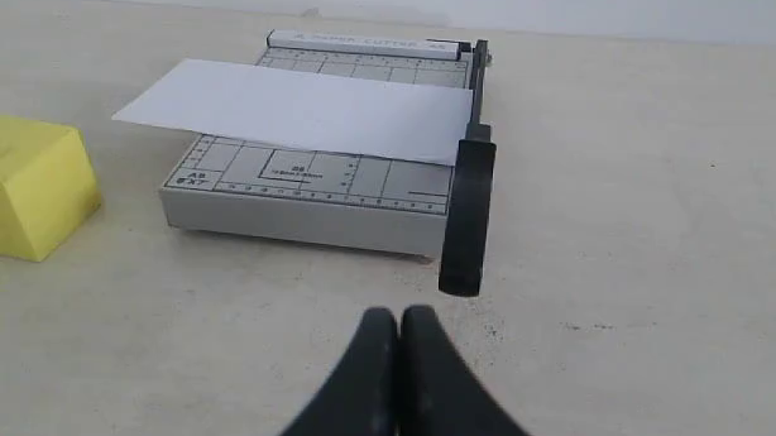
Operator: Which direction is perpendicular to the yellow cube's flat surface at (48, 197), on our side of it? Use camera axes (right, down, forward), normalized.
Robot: x=0.96, y=0.18, z=-0.20
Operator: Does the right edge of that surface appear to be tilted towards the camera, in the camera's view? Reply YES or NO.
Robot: NO
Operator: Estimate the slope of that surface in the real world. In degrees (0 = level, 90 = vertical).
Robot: 89 degrees
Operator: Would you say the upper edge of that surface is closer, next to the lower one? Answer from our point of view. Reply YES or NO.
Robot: YES
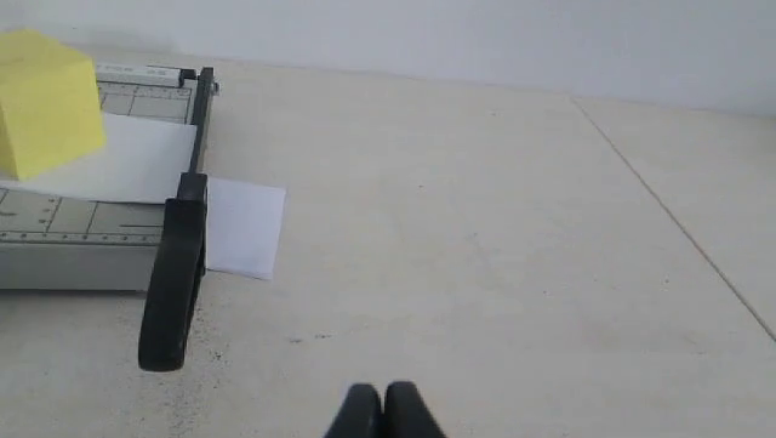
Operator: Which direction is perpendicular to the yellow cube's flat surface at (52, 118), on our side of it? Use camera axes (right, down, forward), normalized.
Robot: x=0.84, y=0.42, z=-0.34
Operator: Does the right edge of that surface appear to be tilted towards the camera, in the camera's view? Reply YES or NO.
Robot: NO
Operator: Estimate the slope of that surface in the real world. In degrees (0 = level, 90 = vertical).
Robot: 89 degrees
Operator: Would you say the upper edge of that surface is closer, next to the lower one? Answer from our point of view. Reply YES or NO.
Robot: YES
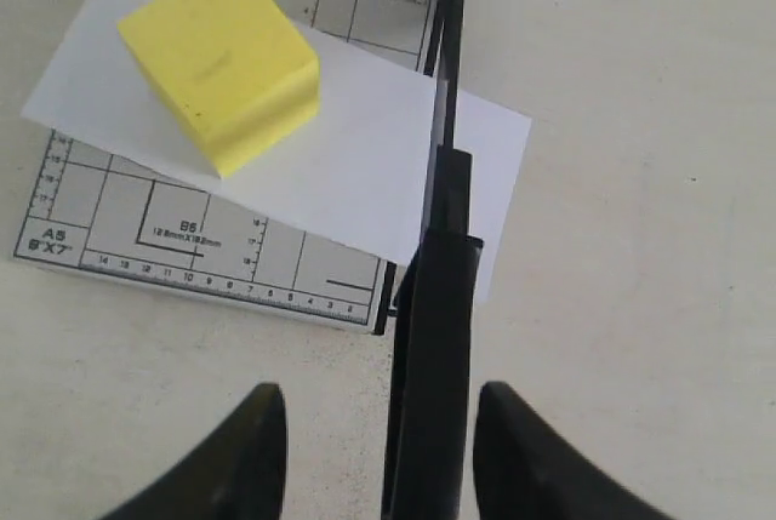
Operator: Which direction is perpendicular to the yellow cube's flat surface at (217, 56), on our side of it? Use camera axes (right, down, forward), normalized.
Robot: x=0.12, y=-0.17, z=-0.98
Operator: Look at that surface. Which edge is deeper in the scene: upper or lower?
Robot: upper
